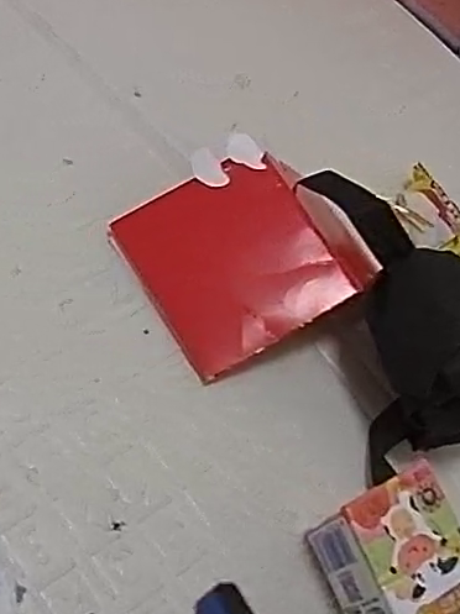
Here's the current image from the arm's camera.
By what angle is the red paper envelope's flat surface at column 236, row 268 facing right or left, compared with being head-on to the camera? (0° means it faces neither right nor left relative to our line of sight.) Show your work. Normal (right, down, forward): x=0.04, y=-0.34, z=-0.94
Result: 3° right
